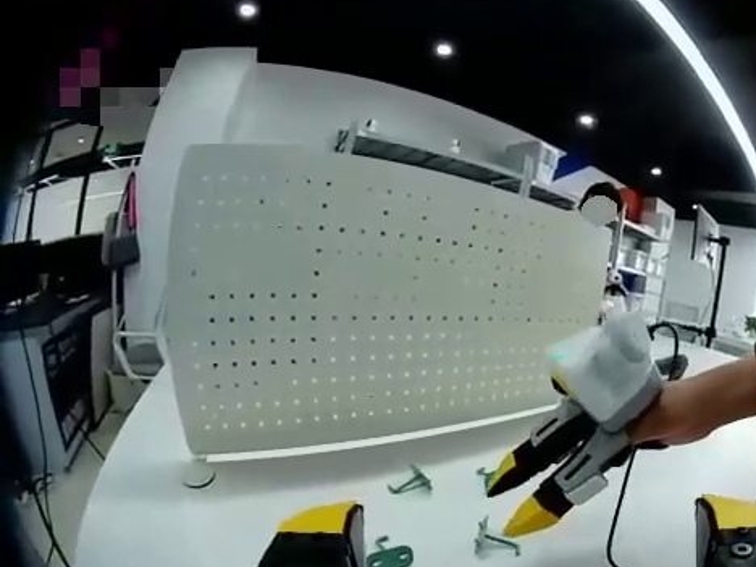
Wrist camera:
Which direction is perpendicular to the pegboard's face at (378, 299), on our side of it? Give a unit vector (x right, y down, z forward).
x=0.28, y=0.11, z=-0.95

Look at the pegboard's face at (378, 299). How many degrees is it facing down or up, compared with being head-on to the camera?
Down by 9 degrees.

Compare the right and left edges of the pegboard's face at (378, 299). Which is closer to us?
The left edge.

